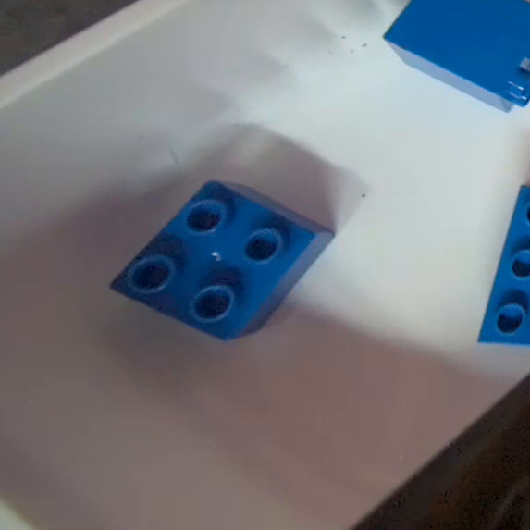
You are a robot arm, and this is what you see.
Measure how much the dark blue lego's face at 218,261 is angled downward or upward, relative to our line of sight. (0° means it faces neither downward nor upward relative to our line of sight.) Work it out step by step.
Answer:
Normal (right, down, forward): x=-0.30, y=-0.04, z=-0.95
Result: up by 3 degrees
